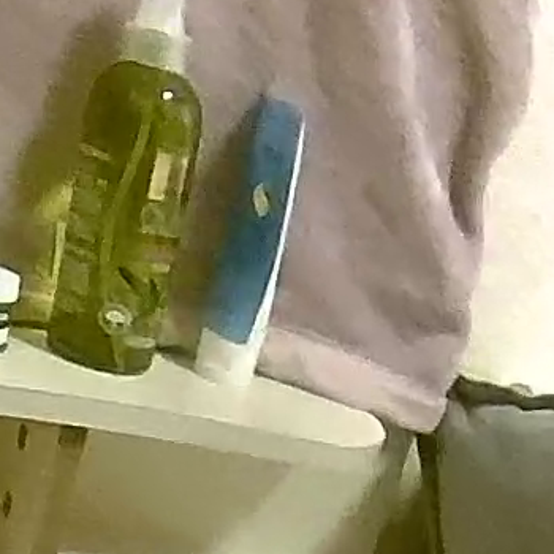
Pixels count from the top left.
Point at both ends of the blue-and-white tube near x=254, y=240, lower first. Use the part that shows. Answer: x=219, y=382 and x=284, y=99
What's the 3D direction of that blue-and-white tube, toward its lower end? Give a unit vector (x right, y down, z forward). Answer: [-0.28, 0.96, 0.04]
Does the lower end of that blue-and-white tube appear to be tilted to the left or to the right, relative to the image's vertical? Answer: Left
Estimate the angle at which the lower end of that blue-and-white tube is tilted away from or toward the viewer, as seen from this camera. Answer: 1 deg away
